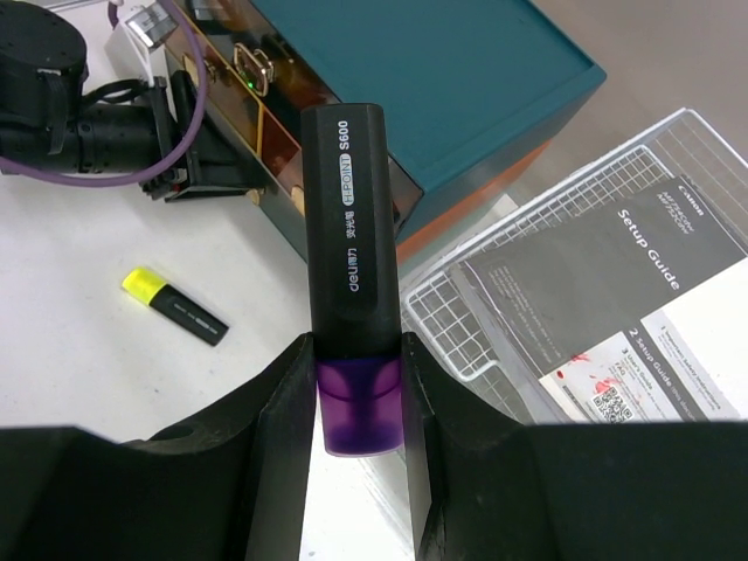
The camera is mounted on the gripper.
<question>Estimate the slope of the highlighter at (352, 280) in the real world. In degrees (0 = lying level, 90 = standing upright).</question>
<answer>23 deg</answer>
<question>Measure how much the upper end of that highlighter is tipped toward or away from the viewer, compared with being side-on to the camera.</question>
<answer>Toward by 1 deg</answer>
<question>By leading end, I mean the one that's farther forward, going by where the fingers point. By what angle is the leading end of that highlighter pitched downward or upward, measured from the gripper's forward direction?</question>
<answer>Up by 41 deg</answer>
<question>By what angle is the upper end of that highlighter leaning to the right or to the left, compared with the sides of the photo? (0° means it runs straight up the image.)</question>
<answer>Left by 4 deg</answer>
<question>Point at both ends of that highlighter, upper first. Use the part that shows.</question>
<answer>(339, 104) and (365, 456)</answer>
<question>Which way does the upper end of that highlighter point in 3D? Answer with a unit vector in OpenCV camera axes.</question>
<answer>[-0.07, -1.00, -0.02]</answer>
